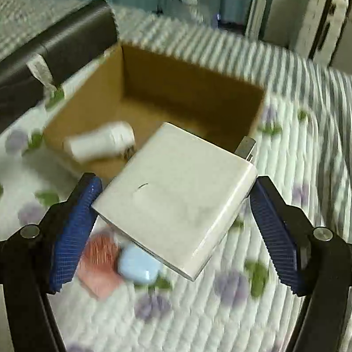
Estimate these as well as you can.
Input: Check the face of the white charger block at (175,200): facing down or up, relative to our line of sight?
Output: Up.
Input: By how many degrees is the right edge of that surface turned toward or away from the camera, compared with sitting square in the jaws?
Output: Toward by 2 degrees.
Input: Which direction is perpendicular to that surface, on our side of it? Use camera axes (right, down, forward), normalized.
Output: [-0.03, -0.38, -0.92]
